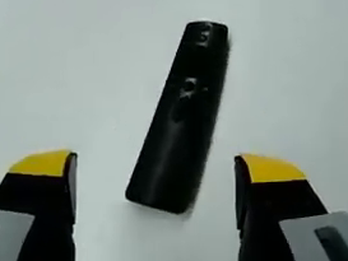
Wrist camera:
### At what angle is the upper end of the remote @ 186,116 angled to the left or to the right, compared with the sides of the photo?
16° right

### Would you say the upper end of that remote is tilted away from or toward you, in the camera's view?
away

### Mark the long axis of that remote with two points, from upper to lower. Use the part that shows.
210,21 and 157,210

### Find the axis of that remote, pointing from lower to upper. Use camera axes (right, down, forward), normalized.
(0.27, -0.90, 0.34)

